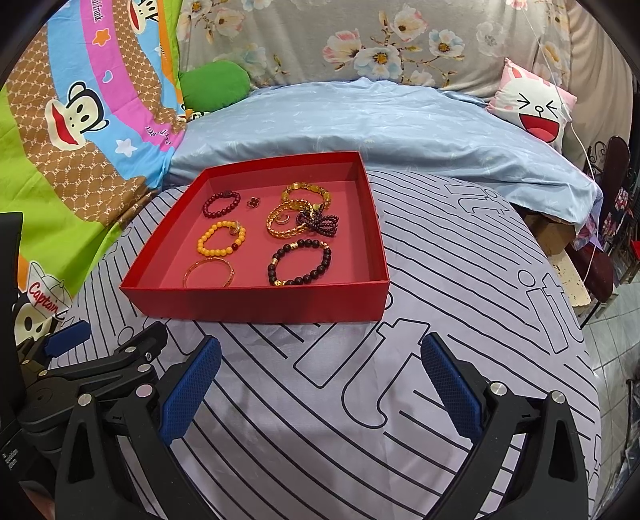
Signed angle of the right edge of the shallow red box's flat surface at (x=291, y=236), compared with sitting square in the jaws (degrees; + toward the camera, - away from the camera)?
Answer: 5
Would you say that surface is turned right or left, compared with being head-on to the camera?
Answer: Left
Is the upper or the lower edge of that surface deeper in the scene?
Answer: Upper
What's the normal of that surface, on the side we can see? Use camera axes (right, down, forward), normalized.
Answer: x=-0.09, y=-0.69, z=-0.72
